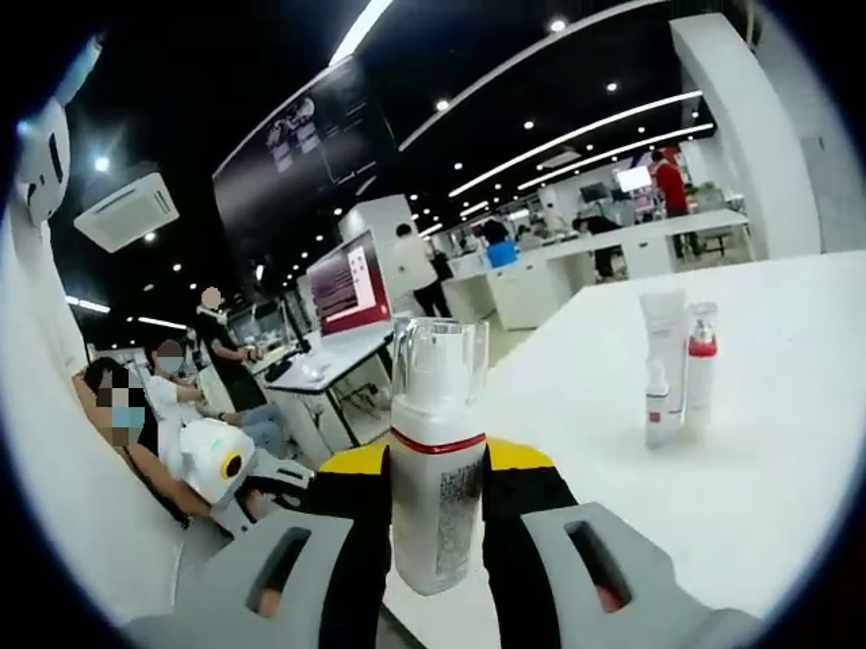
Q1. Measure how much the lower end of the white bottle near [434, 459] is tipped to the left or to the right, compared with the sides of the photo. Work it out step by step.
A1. Ends: lower [427, 594]; upper [440, 319]
Result: To the left by 3 deg.

